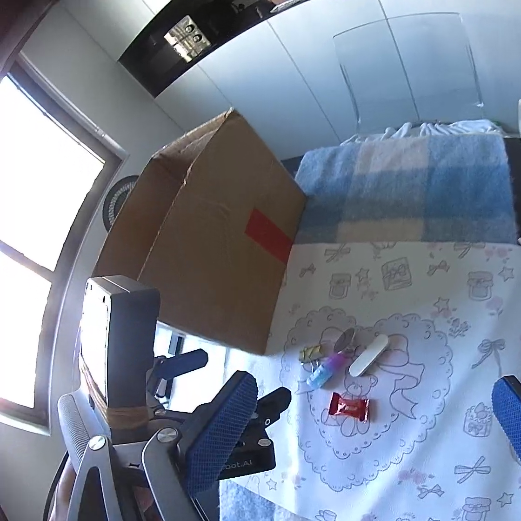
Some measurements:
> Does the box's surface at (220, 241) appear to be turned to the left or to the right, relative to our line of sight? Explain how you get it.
Normal (right, down, forward): (0.73, -0.01, -0.68)
Result: Right.
